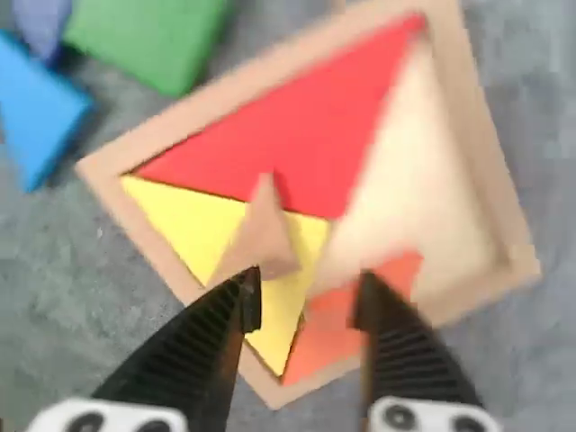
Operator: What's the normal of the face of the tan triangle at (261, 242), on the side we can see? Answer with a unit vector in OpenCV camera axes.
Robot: x=-0.01, y=0.36, z=-0.93
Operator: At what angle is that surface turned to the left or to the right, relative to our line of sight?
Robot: To the left by 5 degrees
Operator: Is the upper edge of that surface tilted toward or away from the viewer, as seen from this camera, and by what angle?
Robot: Toward the viewer by 25 degrees
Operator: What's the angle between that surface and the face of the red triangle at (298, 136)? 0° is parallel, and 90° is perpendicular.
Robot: 8 degrees
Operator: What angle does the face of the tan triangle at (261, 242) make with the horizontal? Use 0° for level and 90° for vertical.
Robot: 8 degrees
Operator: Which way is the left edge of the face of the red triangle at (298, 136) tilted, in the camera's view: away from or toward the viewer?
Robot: Toward the viewer
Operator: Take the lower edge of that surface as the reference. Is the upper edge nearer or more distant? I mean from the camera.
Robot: Nearer
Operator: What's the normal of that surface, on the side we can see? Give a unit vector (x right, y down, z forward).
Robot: x=0.13, y=0.36, z=-0.92
